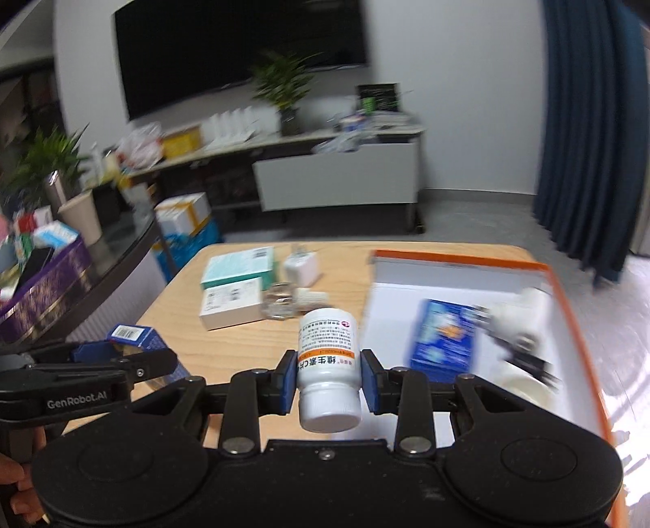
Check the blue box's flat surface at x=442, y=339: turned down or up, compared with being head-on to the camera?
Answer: up
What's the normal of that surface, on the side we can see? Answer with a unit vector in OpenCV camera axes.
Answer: x=-0.12, y=-0.83, z=-0.54
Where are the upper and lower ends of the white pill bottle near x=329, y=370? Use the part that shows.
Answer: x=327, y=307 and x=332, y=433
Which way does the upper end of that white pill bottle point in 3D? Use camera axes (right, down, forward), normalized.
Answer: x=-0.03, y=-0.76, z=0.64
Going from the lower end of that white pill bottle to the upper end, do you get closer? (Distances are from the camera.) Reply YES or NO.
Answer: NO
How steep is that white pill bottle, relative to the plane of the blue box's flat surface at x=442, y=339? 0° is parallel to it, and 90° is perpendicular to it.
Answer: 17°
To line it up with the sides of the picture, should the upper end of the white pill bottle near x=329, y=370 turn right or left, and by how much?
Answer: turn it right by 2°
